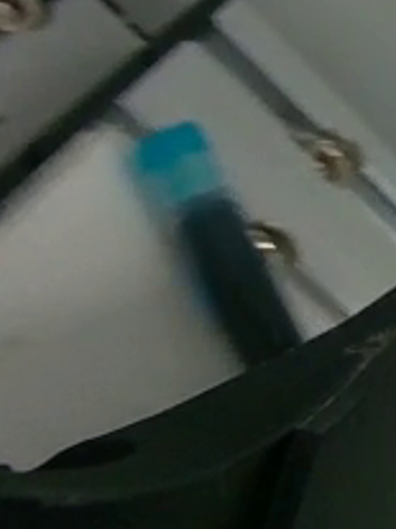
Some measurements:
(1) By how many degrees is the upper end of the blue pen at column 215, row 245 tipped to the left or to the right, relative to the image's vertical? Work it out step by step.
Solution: Ends: upper column 156, row 129; lower column 272, row 357
Result: left by 27°
